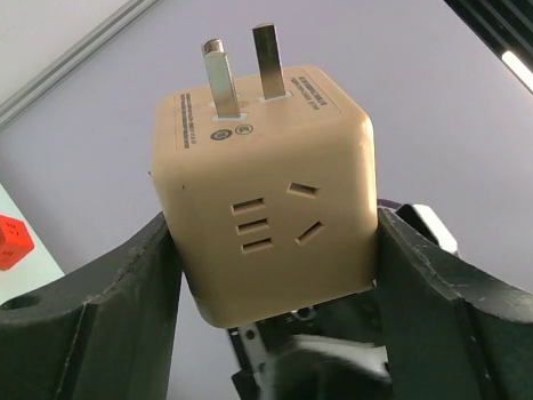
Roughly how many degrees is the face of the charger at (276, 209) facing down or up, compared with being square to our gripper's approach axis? up by 23 deg
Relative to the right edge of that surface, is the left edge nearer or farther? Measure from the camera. nearer
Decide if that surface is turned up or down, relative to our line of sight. down
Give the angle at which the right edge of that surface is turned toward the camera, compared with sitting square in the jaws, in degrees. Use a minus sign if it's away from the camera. -12
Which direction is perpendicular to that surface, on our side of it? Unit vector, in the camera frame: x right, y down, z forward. [0.17, 0.51, -0.84]
